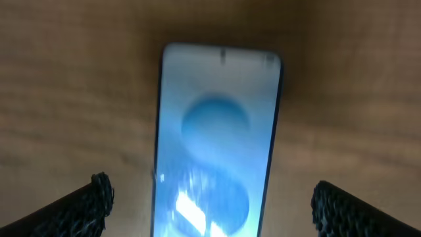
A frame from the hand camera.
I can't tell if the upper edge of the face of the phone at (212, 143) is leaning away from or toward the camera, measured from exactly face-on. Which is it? toward
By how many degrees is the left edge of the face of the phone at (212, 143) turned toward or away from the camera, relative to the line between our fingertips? 0°
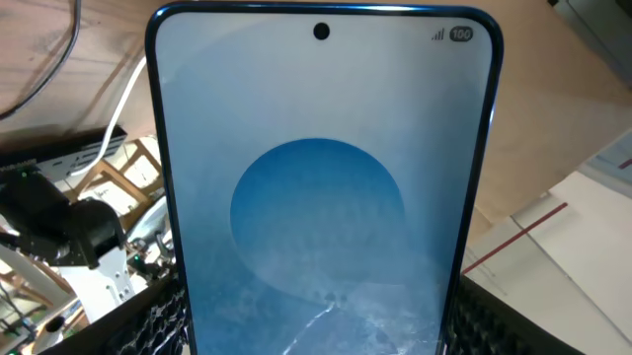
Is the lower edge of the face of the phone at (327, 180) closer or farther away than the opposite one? farther away
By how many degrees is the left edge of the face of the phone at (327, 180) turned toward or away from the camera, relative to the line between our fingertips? 2° away
